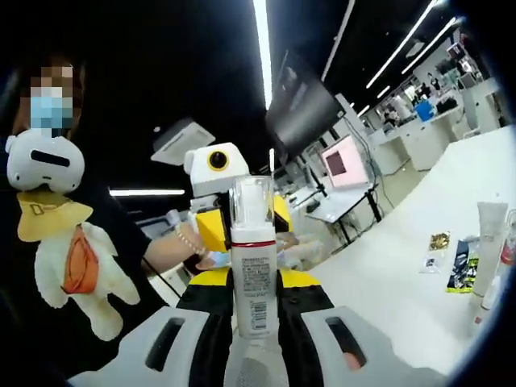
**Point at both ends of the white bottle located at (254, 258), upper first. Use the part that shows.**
(252, 176) and (256, 338)

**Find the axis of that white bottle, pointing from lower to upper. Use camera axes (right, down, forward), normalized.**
[-0.03, -0.99, 0.15]

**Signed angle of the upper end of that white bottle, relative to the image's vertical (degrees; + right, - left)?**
-1

